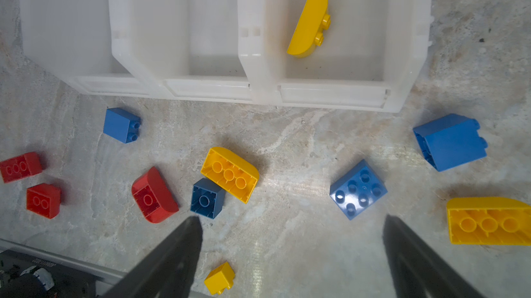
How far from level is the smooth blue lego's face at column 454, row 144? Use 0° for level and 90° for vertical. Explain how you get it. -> Normal (right, down, forward): (-0.34, 0.28, -0.90)
Up: (-0.34, 0.28, -0.90)
Result: 0 degrees.
